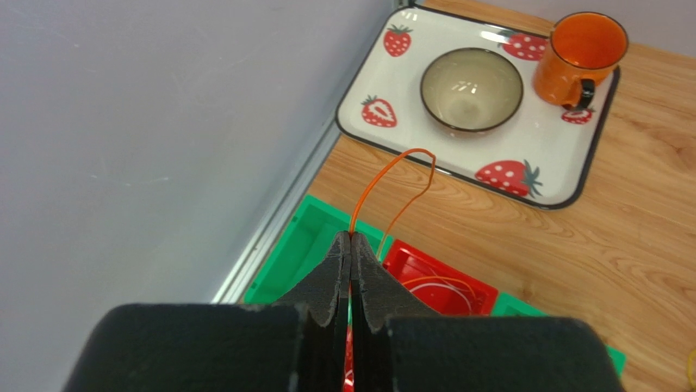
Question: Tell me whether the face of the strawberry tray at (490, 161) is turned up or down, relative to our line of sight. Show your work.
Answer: Normal (right, down, forward): [-0.17, -0.34, -0.93]
Result: Up

